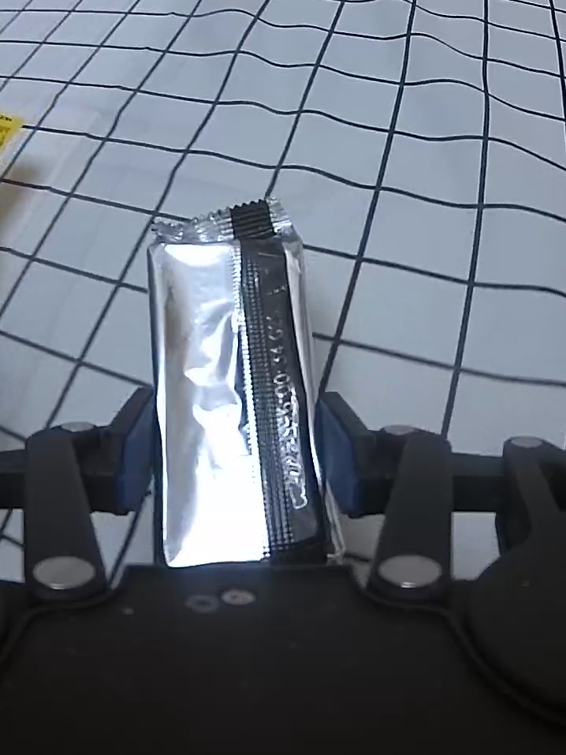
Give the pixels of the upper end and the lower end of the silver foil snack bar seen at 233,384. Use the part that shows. 224,201 and 242,566
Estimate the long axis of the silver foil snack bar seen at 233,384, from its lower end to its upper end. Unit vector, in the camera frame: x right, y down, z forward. x=-0.08, y=-0.93, z=0.37
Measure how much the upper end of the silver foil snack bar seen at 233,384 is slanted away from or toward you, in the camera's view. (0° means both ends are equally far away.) Away by 24 degrees.
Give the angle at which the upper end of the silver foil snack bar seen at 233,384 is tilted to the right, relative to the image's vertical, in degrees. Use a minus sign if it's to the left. -3
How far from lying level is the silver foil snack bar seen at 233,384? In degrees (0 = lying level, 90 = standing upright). 0 degrees.
